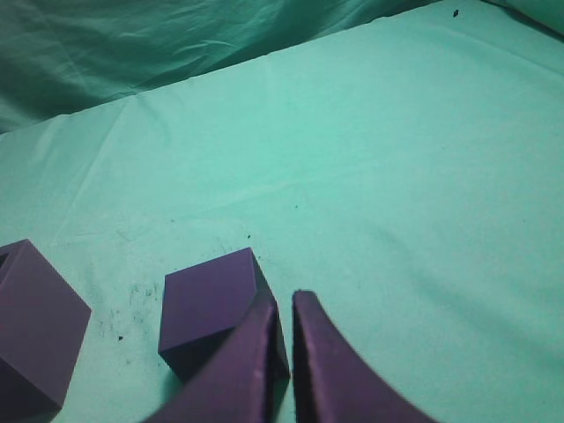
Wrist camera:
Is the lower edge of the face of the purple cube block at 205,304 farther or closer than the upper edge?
closer
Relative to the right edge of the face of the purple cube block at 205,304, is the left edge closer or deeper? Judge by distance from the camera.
deeper
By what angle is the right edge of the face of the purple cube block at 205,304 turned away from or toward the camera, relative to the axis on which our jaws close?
19° toward the camera
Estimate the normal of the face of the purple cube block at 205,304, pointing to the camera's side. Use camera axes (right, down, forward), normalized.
[-0.31, -0.73, -0.61]
